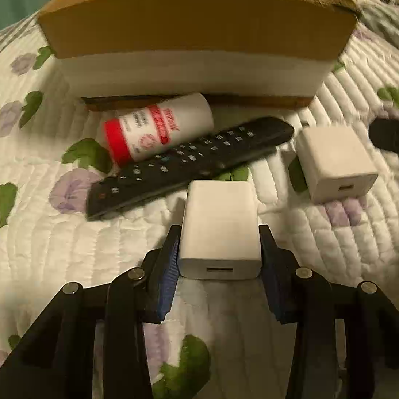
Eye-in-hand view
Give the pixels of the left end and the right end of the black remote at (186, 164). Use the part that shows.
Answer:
(83, 208) and (291, 124)
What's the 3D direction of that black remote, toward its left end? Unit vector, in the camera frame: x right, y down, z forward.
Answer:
(-0.91, 0.40, -0.14)
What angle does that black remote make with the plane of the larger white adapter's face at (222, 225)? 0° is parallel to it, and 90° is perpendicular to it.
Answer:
7 degrees
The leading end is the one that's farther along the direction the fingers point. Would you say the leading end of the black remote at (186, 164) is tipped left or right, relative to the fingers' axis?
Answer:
right
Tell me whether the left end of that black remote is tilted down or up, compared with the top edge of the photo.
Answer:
down
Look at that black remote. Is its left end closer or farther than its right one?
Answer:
closer
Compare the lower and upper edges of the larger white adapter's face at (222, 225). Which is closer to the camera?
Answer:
the lower edge
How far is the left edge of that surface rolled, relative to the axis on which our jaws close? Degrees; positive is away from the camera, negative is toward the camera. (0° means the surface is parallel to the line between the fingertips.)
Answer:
0
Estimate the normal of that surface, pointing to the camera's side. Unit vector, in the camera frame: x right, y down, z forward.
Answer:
(-0.05, -0.68, -0.73)
